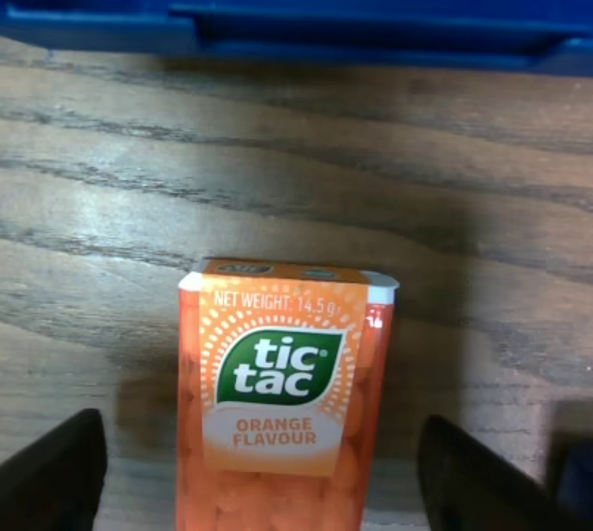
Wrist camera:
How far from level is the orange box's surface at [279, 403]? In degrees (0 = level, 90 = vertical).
2°.

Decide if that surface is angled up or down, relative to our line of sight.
Down.

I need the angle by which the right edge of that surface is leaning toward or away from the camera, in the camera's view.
Away by 2°.

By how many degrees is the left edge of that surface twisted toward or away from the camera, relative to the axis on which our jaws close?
Toward by 2°.

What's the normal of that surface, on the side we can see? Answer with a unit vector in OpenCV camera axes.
[0.06, 0.19, -0.98]

